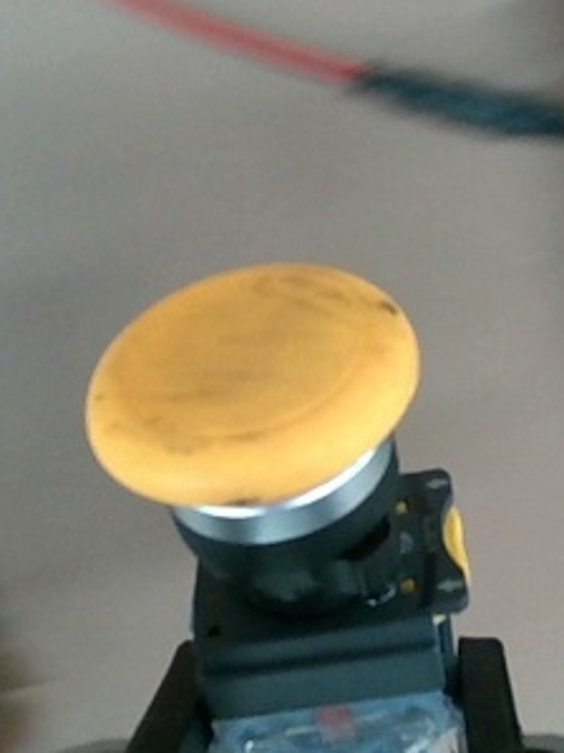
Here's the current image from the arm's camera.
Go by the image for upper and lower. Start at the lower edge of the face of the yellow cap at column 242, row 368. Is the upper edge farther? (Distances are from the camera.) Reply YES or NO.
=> YES
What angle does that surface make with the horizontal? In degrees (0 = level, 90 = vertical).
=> 72°
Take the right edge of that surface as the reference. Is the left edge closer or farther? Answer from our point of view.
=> farther
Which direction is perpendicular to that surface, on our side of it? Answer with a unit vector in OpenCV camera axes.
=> x=-0.20, y=-0.69, z=-0.69
